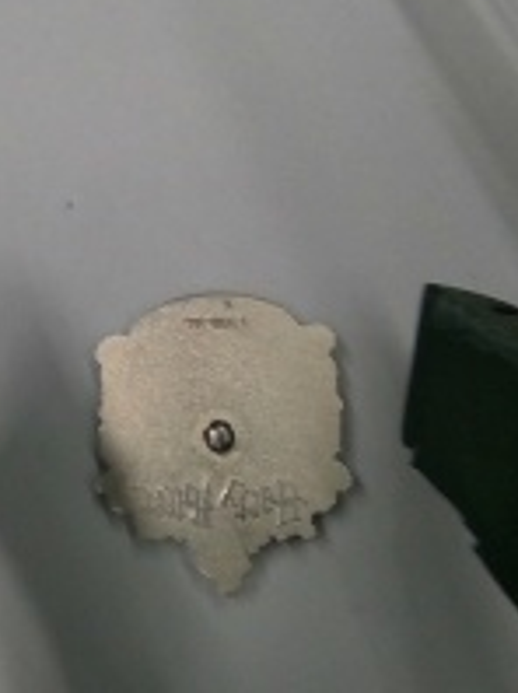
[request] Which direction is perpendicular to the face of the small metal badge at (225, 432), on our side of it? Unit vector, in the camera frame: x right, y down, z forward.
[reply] (0.02, -0.23, -0.97)
